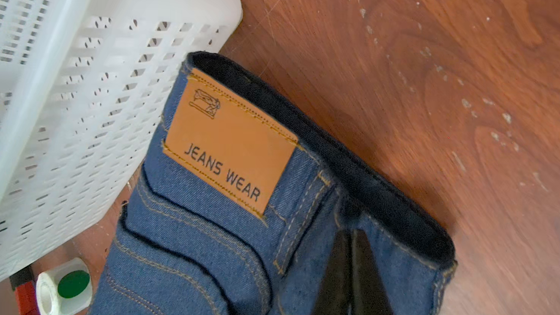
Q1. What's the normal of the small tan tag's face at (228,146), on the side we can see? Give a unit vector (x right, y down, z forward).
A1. [-0.36, 0.38, -0.85]

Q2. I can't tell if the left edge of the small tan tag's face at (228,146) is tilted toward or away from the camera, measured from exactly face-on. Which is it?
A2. Away.

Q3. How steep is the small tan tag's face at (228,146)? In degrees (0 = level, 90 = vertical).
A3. 19°.

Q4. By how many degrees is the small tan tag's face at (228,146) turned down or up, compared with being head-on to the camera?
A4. Down by 23°.

